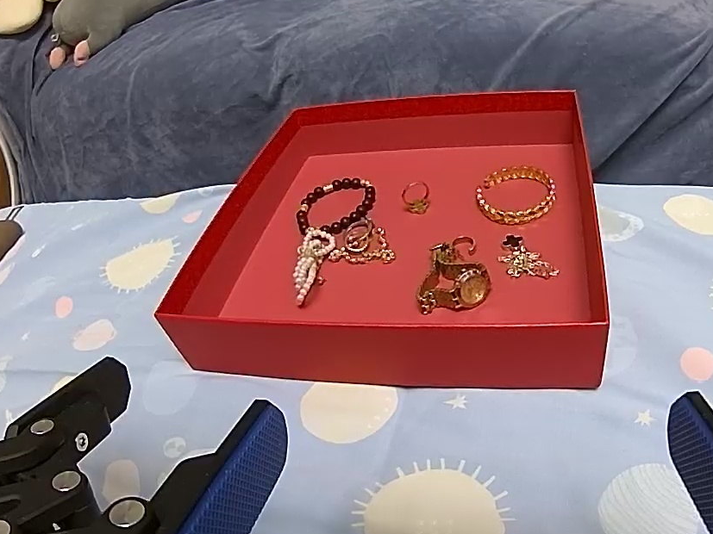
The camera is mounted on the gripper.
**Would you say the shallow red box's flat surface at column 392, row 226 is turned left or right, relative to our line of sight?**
left

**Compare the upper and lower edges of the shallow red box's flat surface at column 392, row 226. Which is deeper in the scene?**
the upper edge

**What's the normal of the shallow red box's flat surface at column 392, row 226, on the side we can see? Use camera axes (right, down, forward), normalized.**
(-0.24, -0.72, -0.65)

